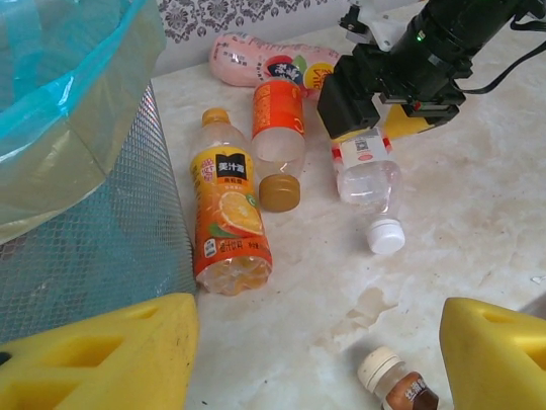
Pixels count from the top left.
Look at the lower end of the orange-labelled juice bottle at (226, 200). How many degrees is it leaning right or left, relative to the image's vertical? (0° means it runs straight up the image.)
right by 6 degrees
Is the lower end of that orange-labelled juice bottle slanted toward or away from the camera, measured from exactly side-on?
toward the camera
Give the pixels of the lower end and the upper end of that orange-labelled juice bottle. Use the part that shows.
(235, 295) and (217, 108)
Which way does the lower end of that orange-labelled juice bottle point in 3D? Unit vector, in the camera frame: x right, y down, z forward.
(0.16, 0.79, -0.59)
